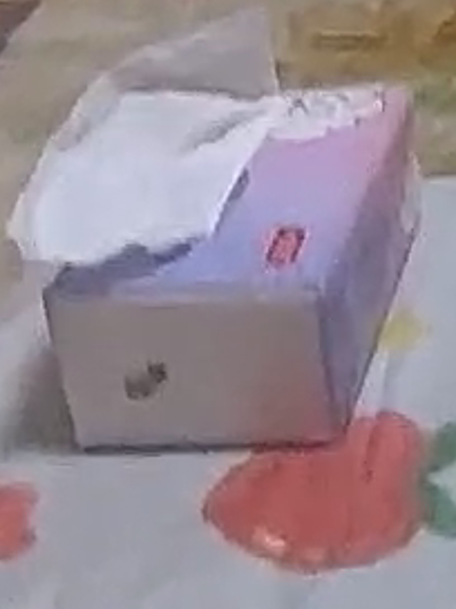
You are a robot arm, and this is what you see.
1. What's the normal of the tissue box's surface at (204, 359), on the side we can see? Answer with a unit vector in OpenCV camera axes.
(-0.27, 0.44, -0.86)
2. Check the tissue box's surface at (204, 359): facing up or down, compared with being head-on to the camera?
Down
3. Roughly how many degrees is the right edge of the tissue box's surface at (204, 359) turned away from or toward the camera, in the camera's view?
18 degrees toward the camera
